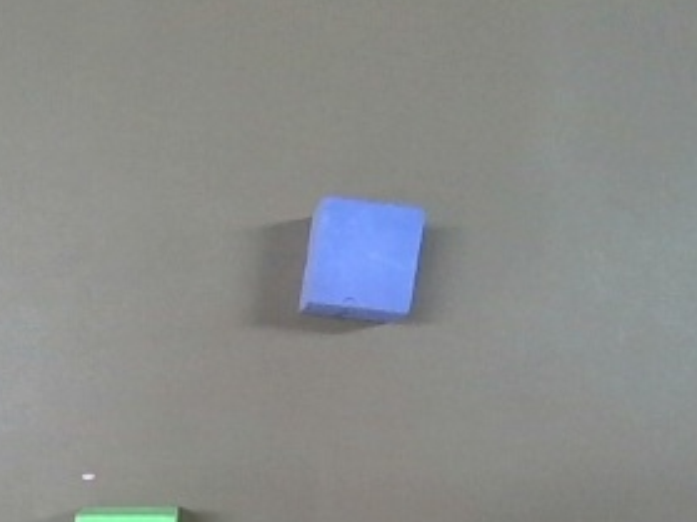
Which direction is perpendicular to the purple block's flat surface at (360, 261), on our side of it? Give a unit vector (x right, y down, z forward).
[0.15, -0.15, -0.98]

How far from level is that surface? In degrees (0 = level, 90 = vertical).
1°

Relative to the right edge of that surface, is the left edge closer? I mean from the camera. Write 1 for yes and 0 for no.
1

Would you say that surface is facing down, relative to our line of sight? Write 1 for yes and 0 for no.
0

